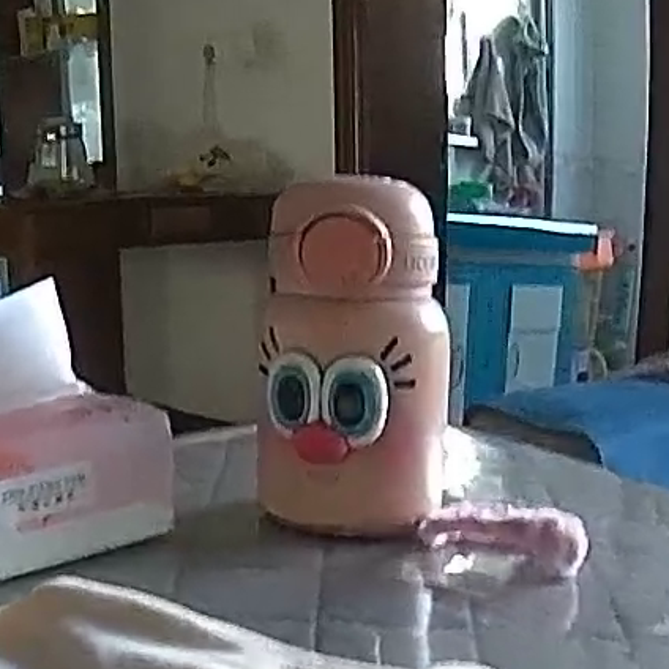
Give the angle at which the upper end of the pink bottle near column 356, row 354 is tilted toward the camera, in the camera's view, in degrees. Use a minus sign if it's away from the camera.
3
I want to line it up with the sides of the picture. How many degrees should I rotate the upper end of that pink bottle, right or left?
turn it left by 2 deg
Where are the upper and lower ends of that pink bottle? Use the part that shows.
column 360, row 176 and column 349, row 534
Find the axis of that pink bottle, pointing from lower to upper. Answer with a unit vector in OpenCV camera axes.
(0.04, -1.00, -0.03)
